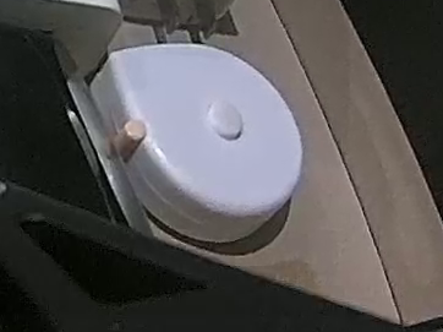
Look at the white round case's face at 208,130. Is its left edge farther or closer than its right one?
Closer
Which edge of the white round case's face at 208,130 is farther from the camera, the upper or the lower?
Upper
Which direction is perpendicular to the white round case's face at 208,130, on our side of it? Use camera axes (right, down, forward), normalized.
[0.51, -0.52, -0.68]
